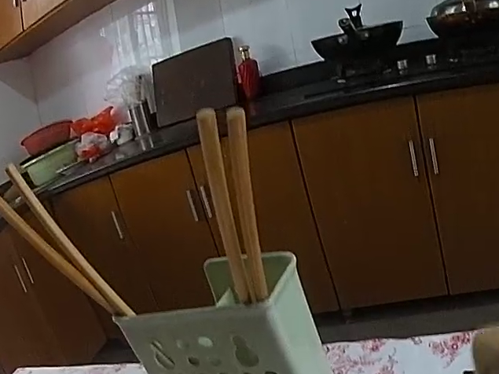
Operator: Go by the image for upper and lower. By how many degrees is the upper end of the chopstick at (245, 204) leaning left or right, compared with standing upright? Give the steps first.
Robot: Ends: upper (234, 107); lower (263, 301)
Axis, lower to upper (right, down, forward): (-0.11, -0.75, -0.65)
Up: (-0.29, -0.93, -0.22)
Result: right by 7°
